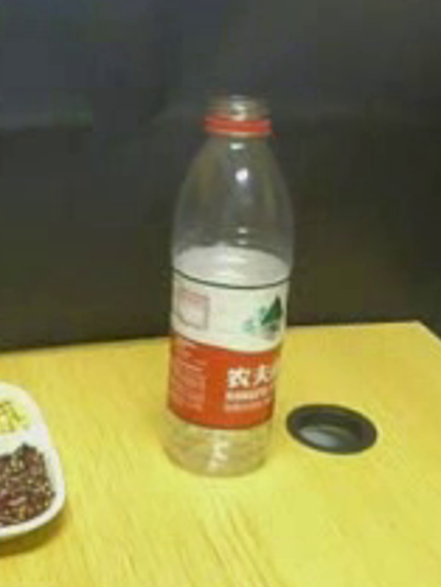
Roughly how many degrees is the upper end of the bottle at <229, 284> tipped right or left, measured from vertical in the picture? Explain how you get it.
Ends: upper <234, 96>; lower <214, 474>
Result: 3° right.
